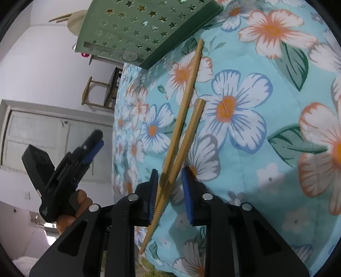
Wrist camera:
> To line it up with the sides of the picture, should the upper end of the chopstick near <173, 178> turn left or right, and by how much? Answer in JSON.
{"turn": "left", "degrees": 22}
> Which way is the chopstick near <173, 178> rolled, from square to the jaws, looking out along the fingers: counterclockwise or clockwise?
Clockwise.
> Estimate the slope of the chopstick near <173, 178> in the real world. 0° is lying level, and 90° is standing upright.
0°.
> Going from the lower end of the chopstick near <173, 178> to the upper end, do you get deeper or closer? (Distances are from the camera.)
Closer.
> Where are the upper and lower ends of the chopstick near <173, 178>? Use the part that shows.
<201, 99> and <140, 254>
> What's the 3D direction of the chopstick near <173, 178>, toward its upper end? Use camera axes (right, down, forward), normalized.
(0.32, -0.93, -0.19)
